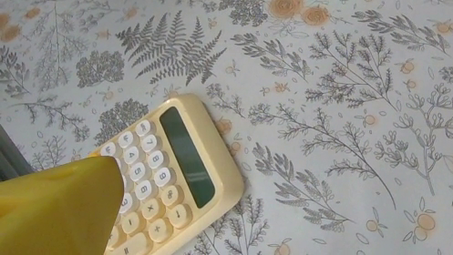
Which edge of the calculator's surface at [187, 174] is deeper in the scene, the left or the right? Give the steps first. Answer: Normal (right, down, forward): [-0.29, -0.36, -0.89]
Result: left
